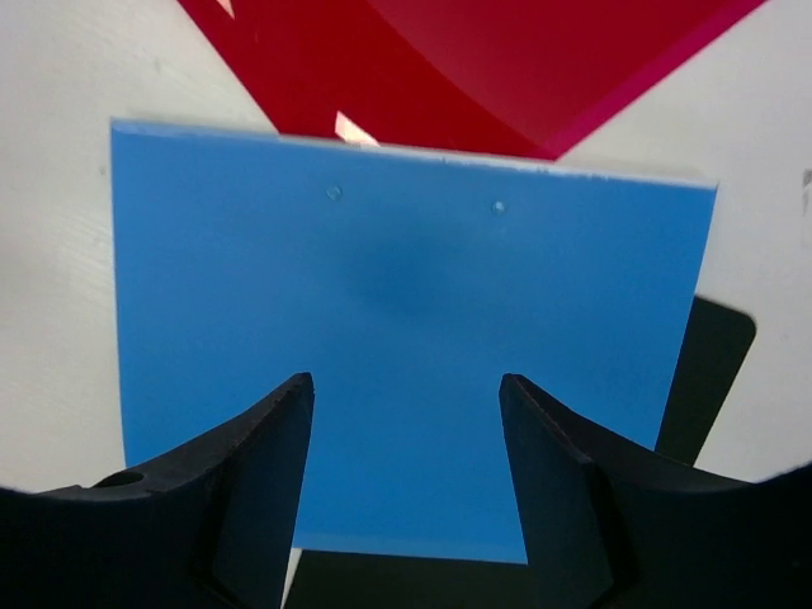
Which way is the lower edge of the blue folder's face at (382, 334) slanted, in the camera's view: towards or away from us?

Away from us

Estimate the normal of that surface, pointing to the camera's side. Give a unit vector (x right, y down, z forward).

x=0.03, y=0.26, z=-0.97

